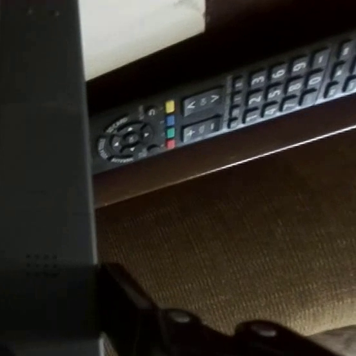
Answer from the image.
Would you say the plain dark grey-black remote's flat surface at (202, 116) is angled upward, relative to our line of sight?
nope
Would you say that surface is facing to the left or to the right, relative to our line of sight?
to the right
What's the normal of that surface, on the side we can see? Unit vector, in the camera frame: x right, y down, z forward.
(0.35, 0.67, -0.65)
